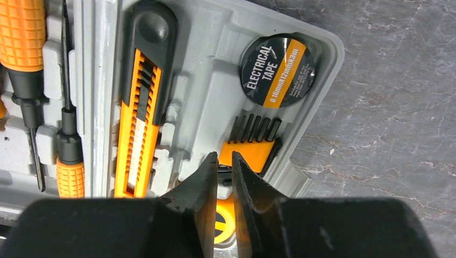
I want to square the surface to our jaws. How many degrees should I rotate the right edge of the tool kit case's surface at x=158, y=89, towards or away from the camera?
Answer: turn it 2° towards the camera
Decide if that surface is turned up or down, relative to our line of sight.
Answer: down
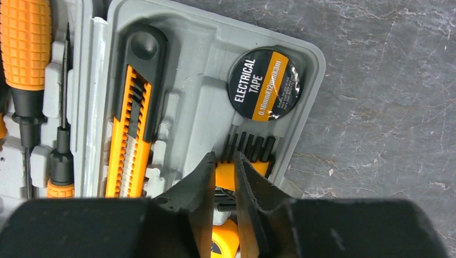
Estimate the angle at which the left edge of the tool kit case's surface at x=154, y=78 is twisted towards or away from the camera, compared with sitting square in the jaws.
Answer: 1° towards
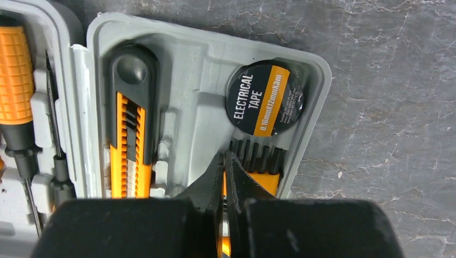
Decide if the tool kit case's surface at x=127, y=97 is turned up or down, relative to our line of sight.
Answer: down
